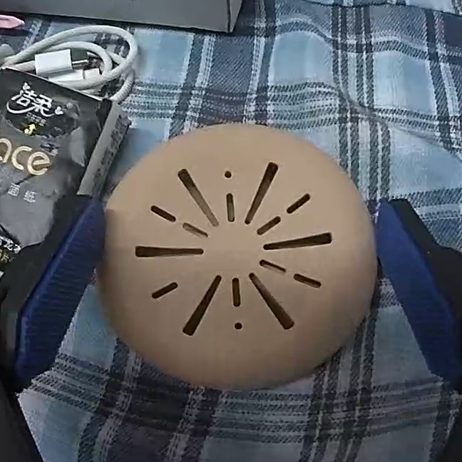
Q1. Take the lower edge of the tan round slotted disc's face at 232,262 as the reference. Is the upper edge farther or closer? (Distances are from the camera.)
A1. farther

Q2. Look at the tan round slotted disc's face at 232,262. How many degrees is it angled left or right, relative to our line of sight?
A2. left by 3 degrees

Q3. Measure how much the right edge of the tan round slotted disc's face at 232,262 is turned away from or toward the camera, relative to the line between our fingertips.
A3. toward by 3 degrees

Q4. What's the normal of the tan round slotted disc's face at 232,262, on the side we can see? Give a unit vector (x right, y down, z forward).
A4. x=-0.05, y=-0.22, z=-0.98

